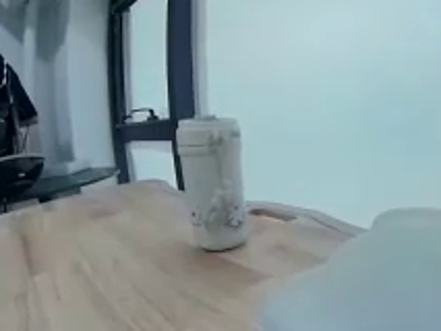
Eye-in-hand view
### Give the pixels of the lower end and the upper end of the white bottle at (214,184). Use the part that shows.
(226,250) and (205,116)

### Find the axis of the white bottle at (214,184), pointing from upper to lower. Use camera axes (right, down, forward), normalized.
x=0.13, y=0.98, z=0.16

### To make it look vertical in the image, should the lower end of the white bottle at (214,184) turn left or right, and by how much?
Turn it left by 9 deg

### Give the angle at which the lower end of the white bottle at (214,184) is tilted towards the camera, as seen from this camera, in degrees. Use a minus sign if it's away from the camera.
-13

